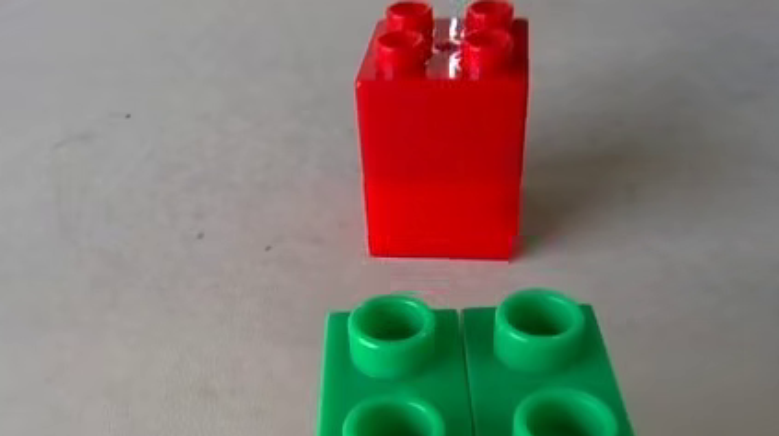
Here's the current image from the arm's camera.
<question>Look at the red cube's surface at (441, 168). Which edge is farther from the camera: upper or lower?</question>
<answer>Lower</answer>
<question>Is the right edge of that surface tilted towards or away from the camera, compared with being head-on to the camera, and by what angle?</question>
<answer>Towards by 1 degree</answer>
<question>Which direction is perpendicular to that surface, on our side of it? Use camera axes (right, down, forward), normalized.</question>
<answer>(-0.07, 0.45, -0.89)</answer>
